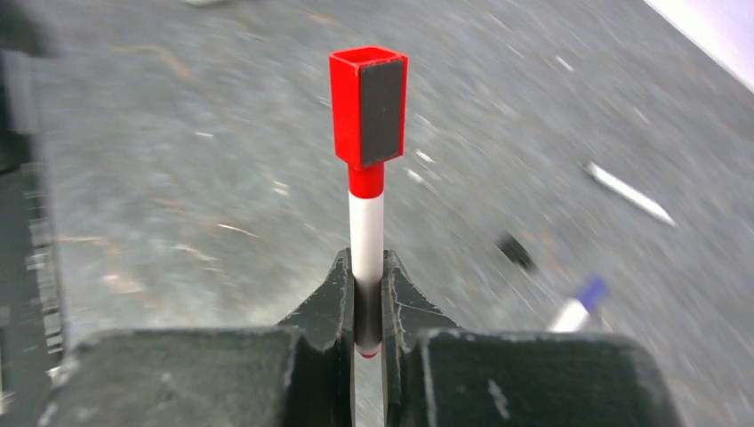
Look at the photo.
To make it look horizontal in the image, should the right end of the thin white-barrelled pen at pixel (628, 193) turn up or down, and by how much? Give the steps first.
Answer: Ends: right (678, 224); left (584, 164)
Result: Turn it 32° up.
